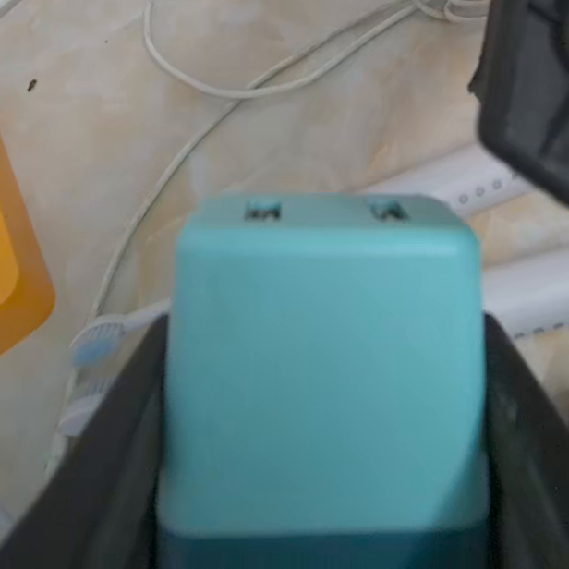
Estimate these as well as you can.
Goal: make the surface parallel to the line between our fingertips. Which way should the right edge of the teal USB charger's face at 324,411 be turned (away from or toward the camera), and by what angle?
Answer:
turn it toward the camera by 4 degrees
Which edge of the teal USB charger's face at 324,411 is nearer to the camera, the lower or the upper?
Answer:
the upper edge
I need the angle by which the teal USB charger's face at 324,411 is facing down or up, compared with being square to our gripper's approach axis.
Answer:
up by 33 degrees
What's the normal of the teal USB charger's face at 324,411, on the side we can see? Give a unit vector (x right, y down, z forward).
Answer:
x=0.01, y=0.29, z=-0.96
